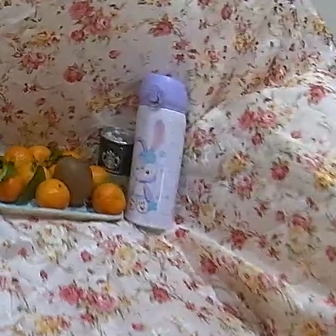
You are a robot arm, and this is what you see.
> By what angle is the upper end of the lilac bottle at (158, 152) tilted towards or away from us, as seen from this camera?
0°.
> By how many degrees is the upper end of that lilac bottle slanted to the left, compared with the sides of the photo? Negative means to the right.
-7
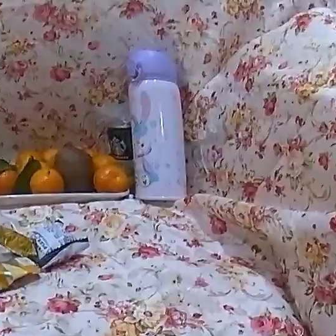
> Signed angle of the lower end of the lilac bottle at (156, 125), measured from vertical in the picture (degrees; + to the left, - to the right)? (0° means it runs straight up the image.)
-5
